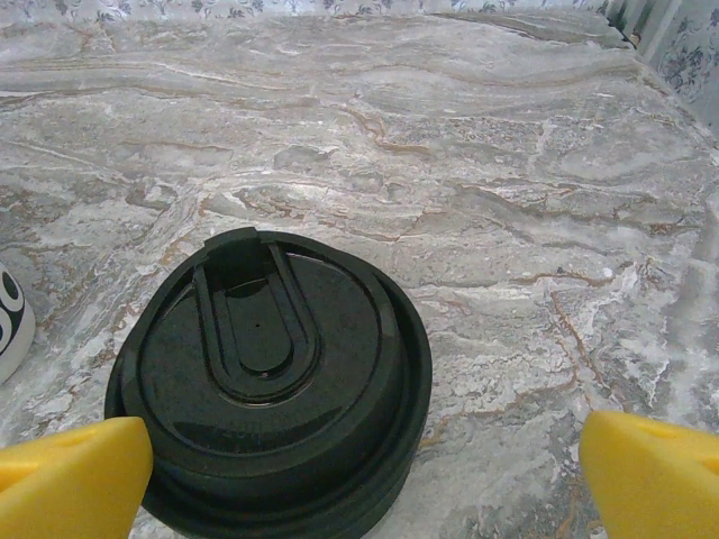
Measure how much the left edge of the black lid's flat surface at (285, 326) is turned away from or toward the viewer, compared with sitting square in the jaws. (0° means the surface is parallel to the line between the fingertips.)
away from the viewer by 1°
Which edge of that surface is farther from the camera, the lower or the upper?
the upper edge
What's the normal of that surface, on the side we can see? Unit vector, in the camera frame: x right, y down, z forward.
[-0.03, -0.60, -0.80]
